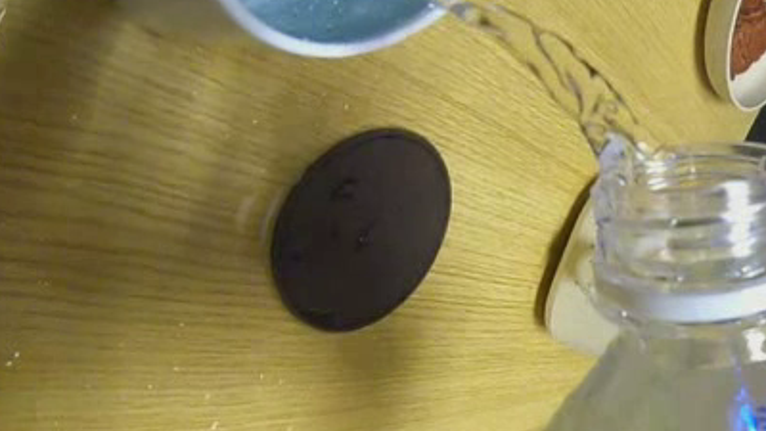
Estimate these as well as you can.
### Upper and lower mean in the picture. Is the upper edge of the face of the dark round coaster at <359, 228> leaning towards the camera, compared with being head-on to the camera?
Yes.

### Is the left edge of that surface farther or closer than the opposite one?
Closer.

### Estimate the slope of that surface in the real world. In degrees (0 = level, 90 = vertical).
2°.

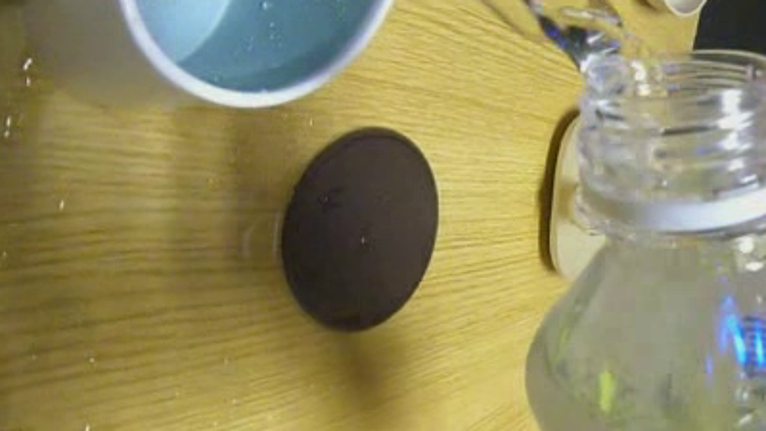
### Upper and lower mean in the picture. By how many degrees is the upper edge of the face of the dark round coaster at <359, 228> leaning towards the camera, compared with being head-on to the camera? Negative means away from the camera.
12

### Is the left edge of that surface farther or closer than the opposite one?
Closer.

